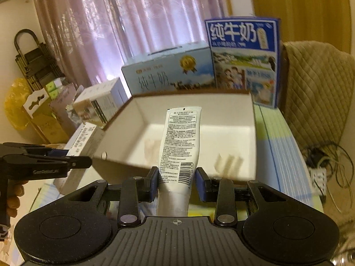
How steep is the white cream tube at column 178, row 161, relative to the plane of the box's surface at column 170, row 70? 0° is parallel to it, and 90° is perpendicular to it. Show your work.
Ends: upper column 185, row 104; lower column 170, row 217
Axis, lower to upper (right, down, forward): [0.12, -0.82, 0.56]
Other normal: [-0.01, 0.66, -0.76]
Result: 74 deg
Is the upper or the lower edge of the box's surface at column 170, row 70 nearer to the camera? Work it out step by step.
Normal (right, down, forward): [-0.01, 0.66, -0.76]
Result: upper
